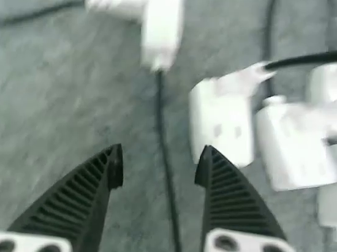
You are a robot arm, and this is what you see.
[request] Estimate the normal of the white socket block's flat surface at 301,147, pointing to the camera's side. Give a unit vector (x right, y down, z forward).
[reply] [0.18, -0.21, -0.96]
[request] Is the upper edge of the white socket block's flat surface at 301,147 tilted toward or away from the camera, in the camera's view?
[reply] away
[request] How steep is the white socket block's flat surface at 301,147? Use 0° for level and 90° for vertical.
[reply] 2 deg
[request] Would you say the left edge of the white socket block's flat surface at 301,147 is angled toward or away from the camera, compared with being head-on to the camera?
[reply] toward
